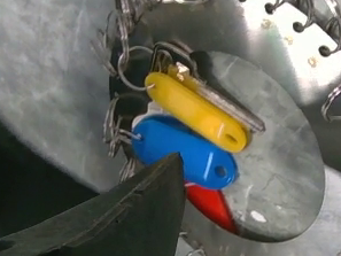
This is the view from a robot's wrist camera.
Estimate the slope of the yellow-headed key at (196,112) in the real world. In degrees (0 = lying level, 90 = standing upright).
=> 7 deg
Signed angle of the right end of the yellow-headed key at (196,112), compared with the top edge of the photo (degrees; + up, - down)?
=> -35
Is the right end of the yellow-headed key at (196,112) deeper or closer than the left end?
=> closer
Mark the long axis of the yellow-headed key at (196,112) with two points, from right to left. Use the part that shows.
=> (245,146) and (146,77)
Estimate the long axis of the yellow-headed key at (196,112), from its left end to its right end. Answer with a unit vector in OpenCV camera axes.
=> (0.76, 0.57, -0.32)
